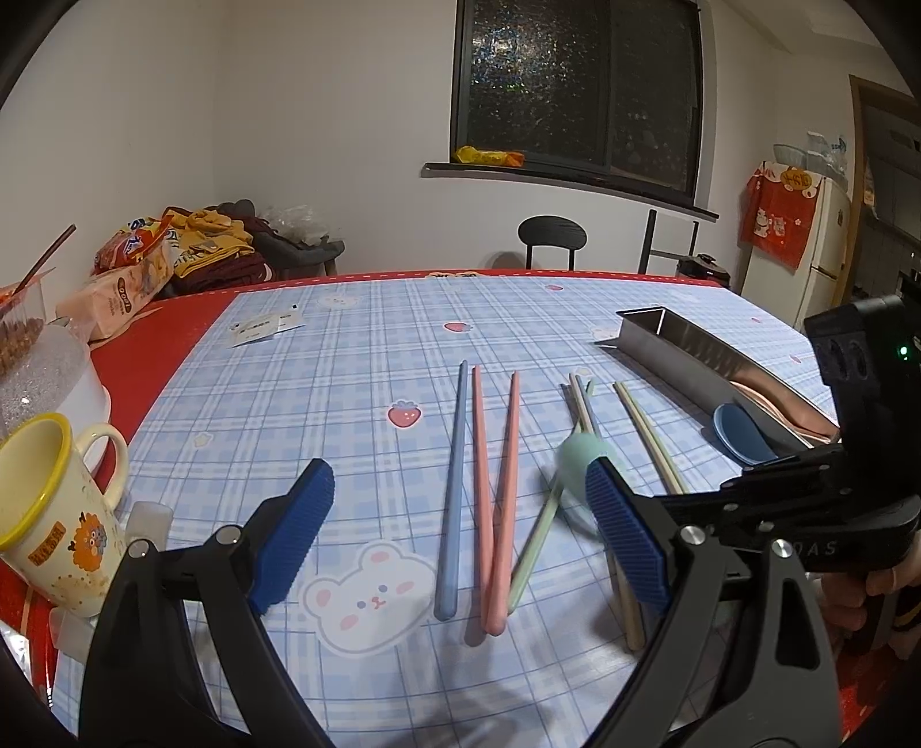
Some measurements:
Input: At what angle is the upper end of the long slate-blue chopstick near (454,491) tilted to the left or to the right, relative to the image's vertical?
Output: 4 degrees right.
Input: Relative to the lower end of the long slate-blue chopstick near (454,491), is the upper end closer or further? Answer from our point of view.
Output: Further.
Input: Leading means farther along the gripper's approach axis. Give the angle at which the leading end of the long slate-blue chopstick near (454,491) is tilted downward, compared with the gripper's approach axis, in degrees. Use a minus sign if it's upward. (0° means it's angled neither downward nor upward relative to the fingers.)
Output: -16
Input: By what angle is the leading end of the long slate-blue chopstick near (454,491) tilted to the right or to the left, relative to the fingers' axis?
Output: 3 degrees right.
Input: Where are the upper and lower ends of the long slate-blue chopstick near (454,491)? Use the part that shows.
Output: (464,360) and (444,620)
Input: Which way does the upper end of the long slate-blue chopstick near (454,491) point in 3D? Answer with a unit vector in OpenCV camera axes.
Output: (0.05, -0.53, 0.84)
